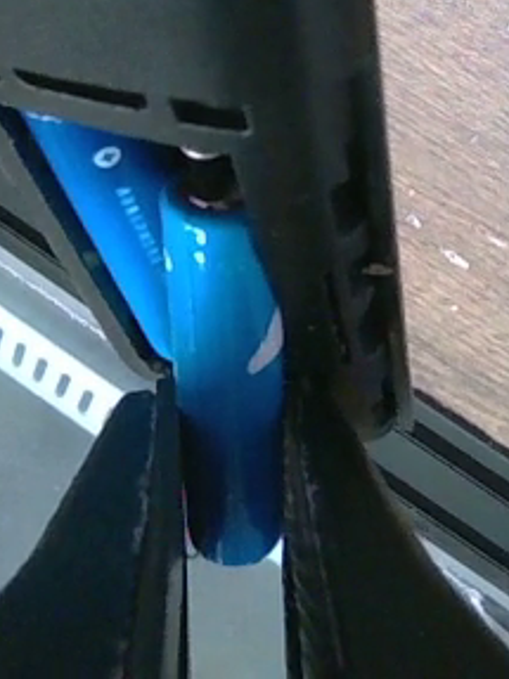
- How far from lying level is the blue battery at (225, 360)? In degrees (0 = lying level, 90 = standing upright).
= 2 deg
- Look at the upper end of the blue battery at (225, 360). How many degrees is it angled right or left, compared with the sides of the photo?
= left by 7 deg
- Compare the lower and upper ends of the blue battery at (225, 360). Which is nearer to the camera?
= upper
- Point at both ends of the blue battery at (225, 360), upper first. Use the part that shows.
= (203, 175) and (249, 563)
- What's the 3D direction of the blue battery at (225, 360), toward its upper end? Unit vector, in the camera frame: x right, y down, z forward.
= (-0.07, -0.74, -0.67)
